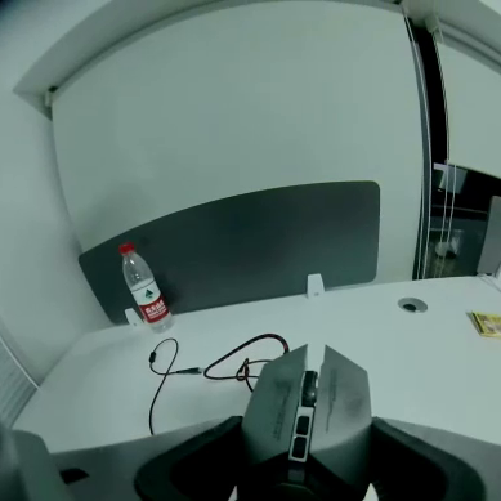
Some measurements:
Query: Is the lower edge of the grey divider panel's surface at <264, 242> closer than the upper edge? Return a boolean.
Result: false
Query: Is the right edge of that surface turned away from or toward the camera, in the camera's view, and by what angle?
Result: toward by 6°
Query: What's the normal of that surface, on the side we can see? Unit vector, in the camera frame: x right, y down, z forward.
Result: x=-0.16, y=0.28, z=-0.95
